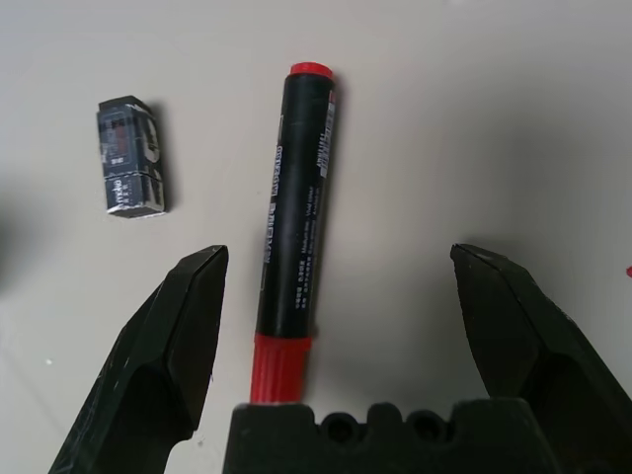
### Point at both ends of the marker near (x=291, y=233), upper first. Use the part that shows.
(x=311, y=62) and (x=272, y=404)

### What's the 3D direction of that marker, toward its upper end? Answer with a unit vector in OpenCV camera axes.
[0.11, -0.99, 0.04]

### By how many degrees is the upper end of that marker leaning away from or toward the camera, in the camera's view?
3 degrees away

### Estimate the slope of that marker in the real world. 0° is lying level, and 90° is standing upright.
0 degrees

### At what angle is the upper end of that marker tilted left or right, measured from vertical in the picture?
6 degrees right

